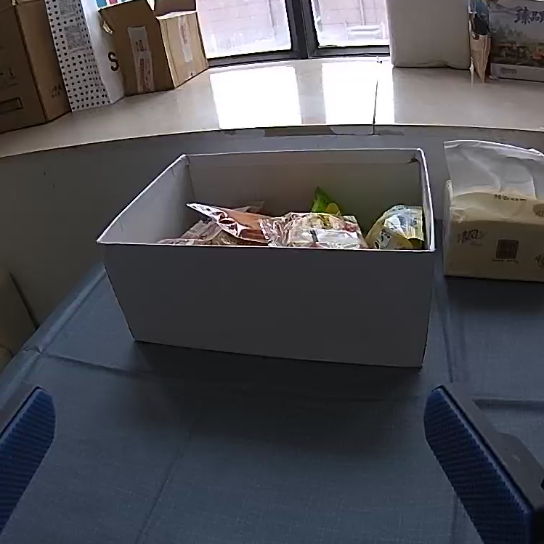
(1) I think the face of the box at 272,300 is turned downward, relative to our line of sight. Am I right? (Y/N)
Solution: Y
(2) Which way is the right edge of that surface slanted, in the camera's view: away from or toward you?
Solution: toward
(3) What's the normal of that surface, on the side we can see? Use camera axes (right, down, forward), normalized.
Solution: [-0.24, 0.58, -0.78]
